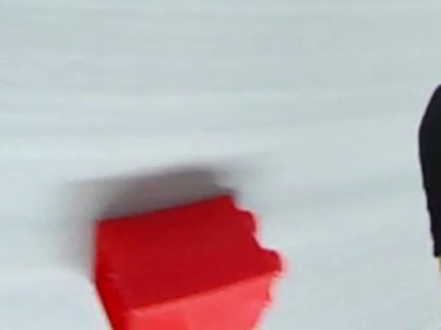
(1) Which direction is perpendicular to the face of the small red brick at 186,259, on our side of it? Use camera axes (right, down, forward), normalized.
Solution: [0.15, -0.70, -0.70]
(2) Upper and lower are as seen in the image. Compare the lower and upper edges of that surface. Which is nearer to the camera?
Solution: The lower edge.
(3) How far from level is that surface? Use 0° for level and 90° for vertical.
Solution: 88 degrees.
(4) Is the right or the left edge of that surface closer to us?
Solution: The left edge.
